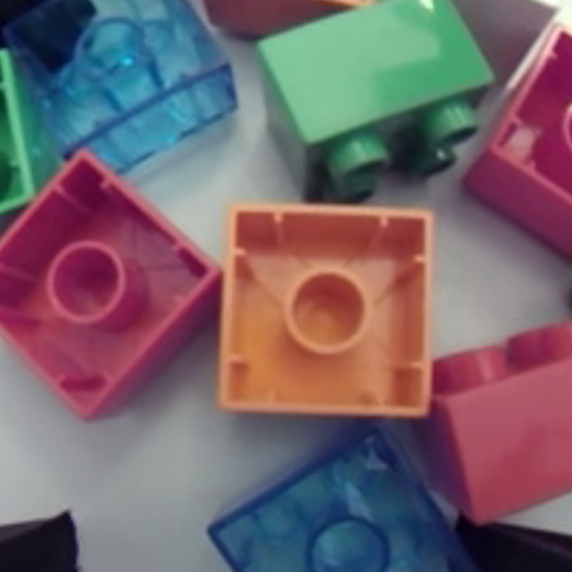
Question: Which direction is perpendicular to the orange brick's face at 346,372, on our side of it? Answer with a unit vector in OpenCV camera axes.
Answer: [-0.01, -0.28, -0.96]

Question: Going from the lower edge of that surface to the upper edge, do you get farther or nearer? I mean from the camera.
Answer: farther

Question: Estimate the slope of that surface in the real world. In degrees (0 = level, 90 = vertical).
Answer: 8 degrees

